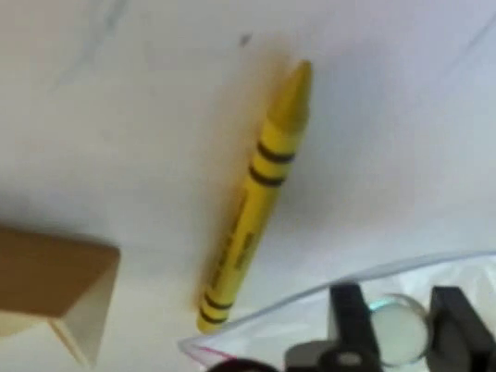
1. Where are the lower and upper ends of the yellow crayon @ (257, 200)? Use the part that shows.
(206, 333) and (309, 62)
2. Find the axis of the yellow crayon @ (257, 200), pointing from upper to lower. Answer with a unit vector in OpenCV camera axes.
x=-0.25, y=0.70, z=0.66
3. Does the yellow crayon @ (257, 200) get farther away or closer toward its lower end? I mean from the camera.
farther away
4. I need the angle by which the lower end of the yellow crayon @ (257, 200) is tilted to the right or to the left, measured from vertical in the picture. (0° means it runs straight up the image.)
21° left
